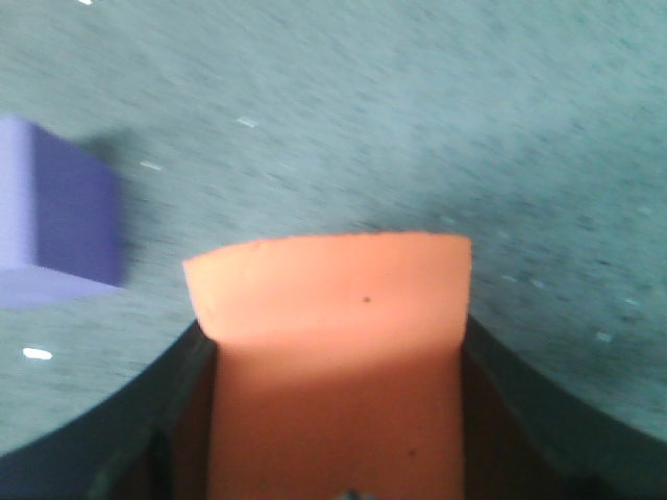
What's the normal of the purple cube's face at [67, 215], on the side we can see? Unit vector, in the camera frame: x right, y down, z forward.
[0.97, -0.19, -0.15]
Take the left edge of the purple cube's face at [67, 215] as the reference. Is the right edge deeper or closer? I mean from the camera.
Deeper.
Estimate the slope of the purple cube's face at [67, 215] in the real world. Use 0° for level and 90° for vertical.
90°.
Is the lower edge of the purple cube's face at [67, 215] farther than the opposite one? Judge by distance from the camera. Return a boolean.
False
